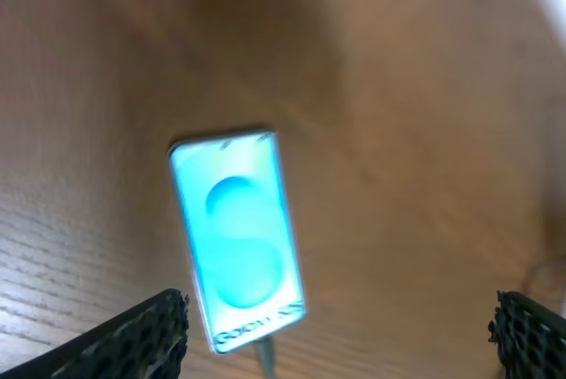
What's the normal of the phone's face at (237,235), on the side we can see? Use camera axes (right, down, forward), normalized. x=0.40, y=0.10, z=-0.91
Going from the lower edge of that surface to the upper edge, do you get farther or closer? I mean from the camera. closer
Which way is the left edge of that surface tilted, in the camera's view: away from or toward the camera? toward
